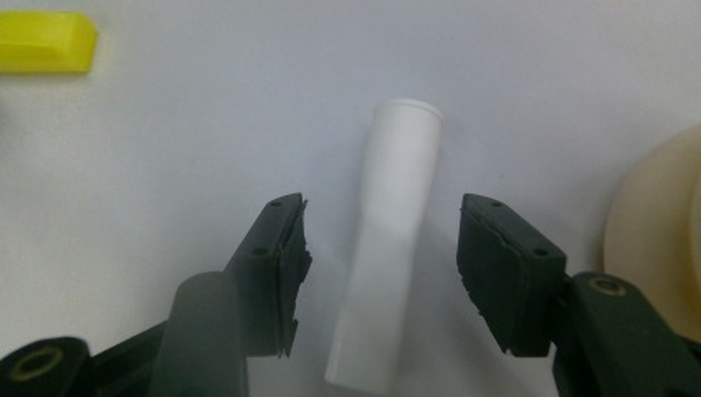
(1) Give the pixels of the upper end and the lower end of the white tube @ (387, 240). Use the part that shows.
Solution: (414, 100) and (357, 389)
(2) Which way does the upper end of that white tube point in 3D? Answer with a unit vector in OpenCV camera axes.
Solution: (0.21, -0.95, 0.22)
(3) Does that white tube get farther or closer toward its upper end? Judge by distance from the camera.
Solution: Farther.
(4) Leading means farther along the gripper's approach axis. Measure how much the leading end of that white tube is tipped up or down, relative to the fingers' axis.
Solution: 59° up.
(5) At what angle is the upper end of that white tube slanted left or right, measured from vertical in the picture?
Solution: 11° right.
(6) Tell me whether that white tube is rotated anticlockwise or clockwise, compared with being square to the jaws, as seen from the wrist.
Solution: Clockwise.
